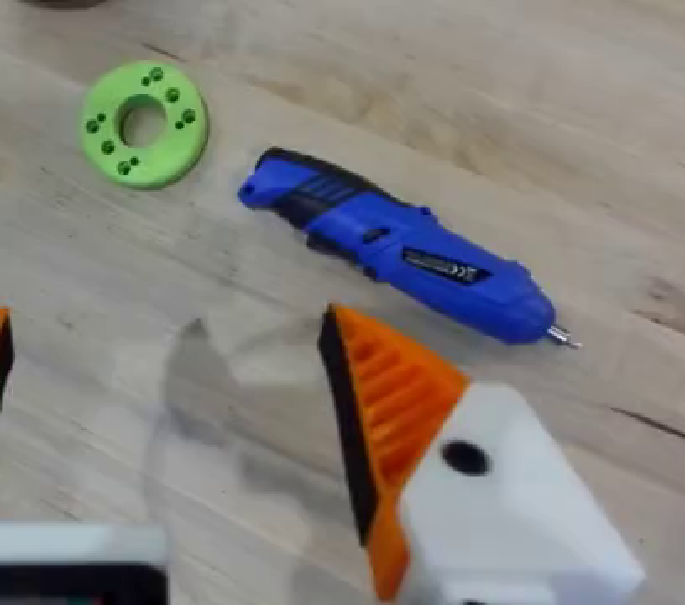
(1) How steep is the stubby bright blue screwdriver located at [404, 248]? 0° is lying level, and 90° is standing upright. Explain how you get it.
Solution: Ends: left [257, 161]; right [576, 349]
Axis, right to left (right, down, forward): (-0.84, -0.54, -0.07)
Up: (0.11, -0.02, -0.99)
Result: 1°
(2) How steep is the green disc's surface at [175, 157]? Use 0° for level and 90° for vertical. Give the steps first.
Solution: Normal (right, down, forward): (0.11, -0.02, -0.99)
Up: (0.11, -0.02, -0.99)
Result: 0°
